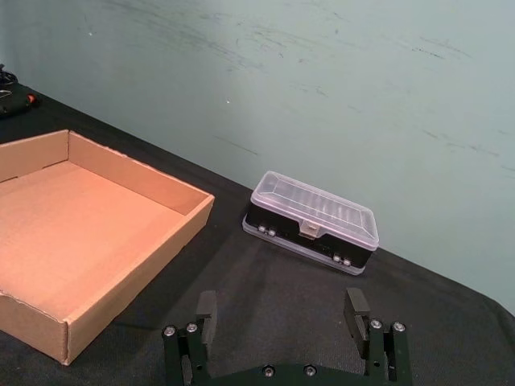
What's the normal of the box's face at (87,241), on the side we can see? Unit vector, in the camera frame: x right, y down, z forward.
[0.31, -0.84, -0.44]

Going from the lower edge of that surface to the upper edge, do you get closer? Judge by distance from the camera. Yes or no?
no

